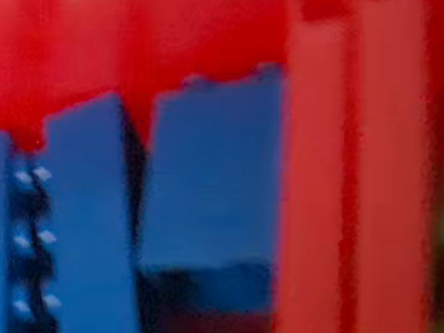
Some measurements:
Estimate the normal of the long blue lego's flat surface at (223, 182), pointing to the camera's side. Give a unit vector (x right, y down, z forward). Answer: (-0.22, -0.46, -0.86)
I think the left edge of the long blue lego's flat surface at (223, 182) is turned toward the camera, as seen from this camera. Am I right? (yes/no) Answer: No
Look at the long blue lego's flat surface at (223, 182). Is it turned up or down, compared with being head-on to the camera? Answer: Up
